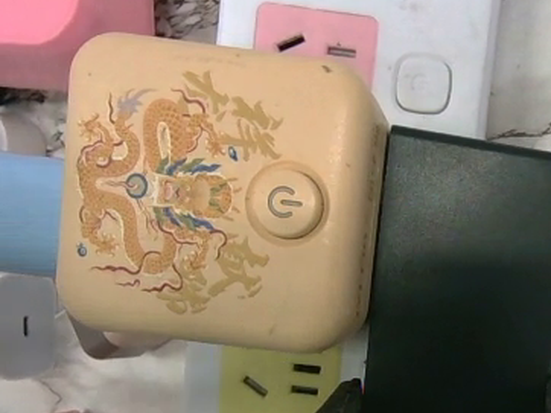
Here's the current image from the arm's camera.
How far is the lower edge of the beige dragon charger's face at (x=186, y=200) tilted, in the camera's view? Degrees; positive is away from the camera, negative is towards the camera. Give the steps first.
Normal (right, down, forward): (-0.30, -0.09, -0.95)
Result: -6
